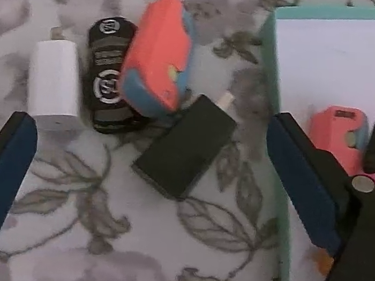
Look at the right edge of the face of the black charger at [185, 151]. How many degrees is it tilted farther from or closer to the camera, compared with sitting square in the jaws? 6° farther
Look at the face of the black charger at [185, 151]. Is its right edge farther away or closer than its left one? Farther away
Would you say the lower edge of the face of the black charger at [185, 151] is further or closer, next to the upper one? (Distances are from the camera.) Closer
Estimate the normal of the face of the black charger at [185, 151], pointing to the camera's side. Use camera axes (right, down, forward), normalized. x=0.22, y=-0.17, z=-0.96
